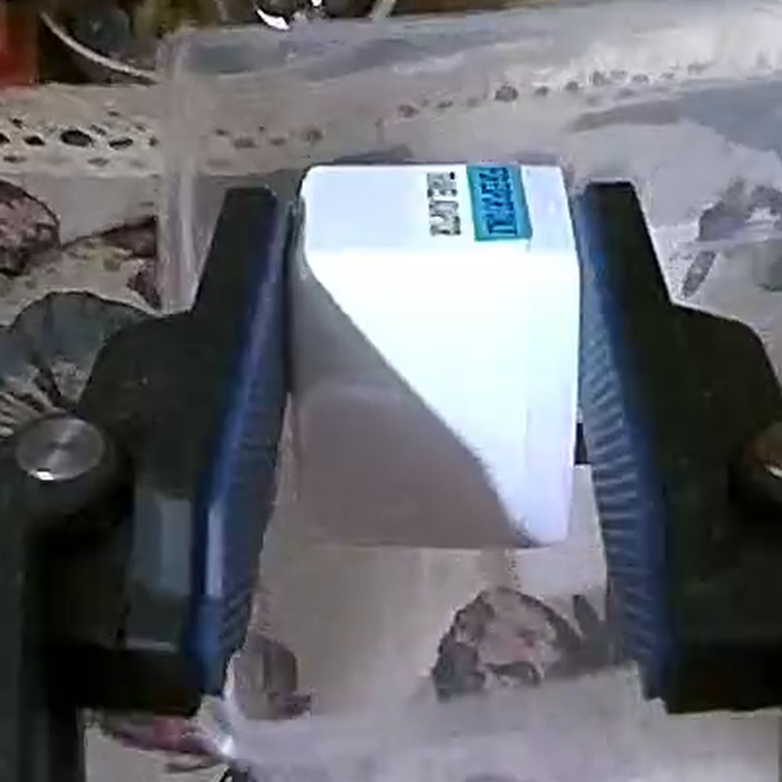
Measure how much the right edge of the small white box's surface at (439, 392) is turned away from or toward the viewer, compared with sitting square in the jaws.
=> Away by 1 degree.
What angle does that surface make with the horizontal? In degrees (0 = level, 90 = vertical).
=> 73 degrees.
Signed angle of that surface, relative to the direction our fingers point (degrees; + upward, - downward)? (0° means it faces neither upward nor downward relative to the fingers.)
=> -1
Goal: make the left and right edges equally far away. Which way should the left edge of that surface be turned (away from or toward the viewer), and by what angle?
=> Turn it away from the viewer by 2 degrees.
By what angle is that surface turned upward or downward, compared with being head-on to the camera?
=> Down by 39 degrees.
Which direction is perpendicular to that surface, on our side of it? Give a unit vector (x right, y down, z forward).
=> [0.00, 0.63, -0.78]
